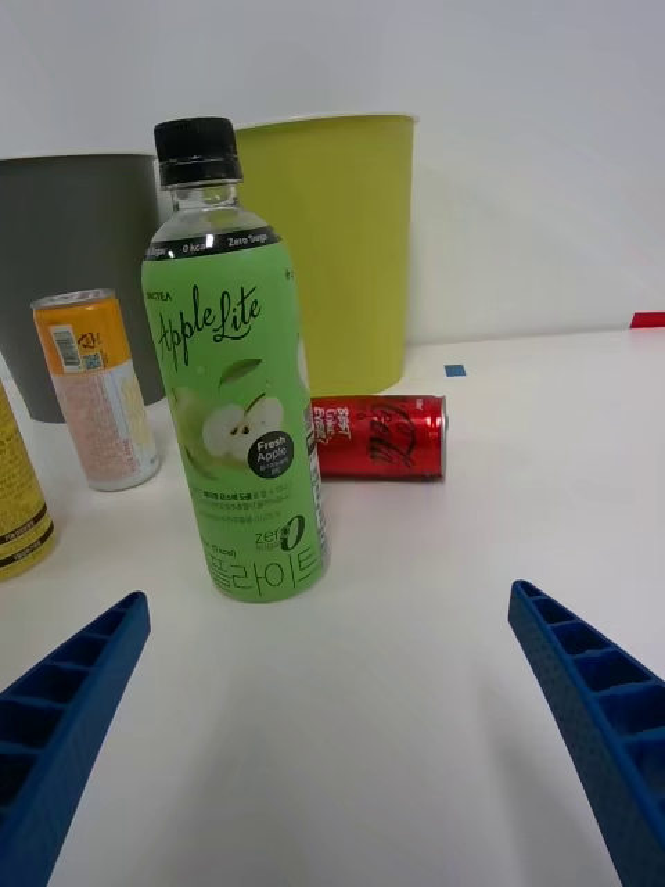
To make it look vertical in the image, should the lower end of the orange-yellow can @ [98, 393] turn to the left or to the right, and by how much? Turn it left by 15 degrees.
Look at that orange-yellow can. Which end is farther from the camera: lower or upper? Lower.
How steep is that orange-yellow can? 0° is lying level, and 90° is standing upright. 89 degrees.
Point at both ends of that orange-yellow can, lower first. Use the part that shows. [124, 488] and [72, 292]
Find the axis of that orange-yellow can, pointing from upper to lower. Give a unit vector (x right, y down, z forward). [0.07, 0.90, 0.43]
